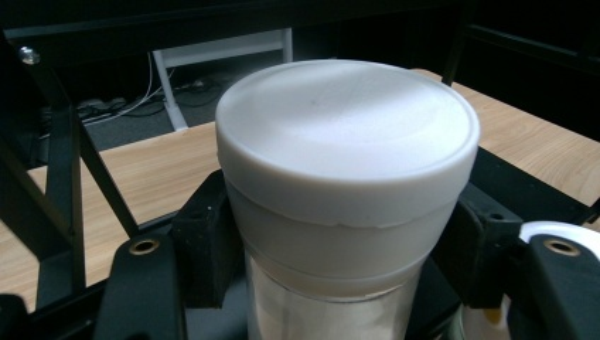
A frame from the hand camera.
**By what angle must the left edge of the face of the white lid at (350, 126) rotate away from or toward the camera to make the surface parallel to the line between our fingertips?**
0°

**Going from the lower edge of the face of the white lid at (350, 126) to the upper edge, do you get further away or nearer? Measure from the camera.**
Further away

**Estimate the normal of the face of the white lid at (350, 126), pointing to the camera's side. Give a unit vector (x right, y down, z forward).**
[0.00, -0.72, -0.69]

